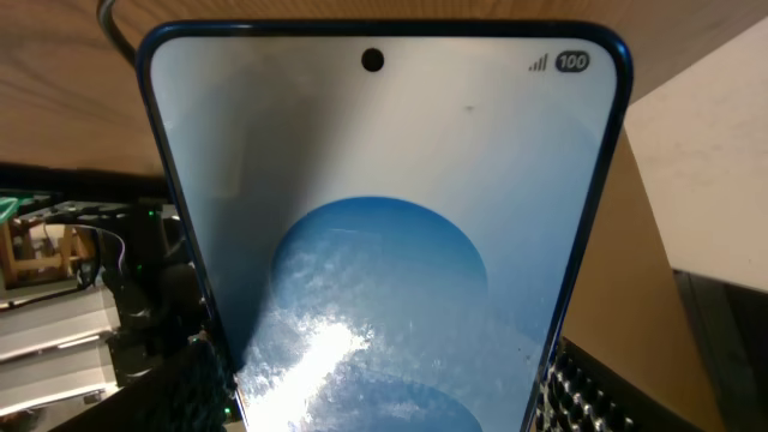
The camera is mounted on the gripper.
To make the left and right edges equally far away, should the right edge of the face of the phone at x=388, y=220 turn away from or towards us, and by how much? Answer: turn it 4° away from us
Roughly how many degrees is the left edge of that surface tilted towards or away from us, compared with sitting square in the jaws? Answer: 3° away
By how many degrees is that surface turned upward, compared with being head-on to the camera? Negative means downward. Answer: -25
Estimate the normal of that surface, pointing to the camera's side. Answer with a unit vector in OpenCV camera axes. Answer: (-0.07, 0.42, -0.91)
